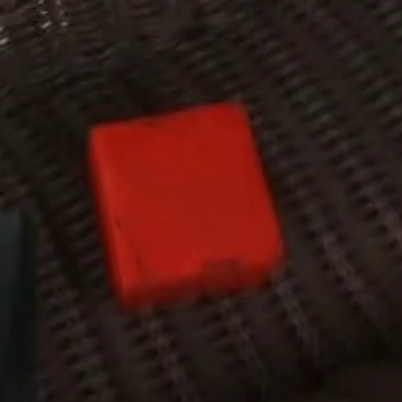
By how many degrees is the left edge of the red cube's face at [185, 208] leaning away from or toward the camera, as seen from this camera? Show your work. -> Normal (right, down, forward): [0.13, -0.21, -0.97]
Result: 7 degrees toward the camera
